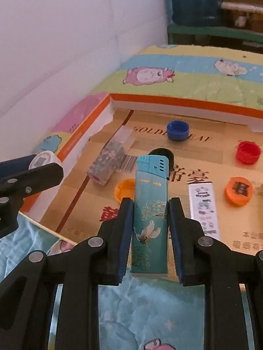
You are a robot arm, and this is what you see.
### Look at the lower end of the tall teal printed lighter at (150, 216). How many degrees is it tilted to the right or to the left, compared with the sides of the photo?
1 degree to the left

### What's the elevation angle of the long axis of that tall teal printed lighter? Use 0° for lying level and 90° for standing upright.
10 degrees

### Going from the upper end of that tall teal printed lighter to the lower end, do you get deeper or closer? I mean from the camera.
closer

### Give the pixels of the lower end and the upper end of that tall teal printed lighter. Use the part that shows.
(149, 276) and (151, 155)

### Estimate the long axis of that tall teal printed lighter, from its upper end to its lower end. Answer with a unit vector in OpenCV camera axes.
(-0.07, 0.88, -0.47)

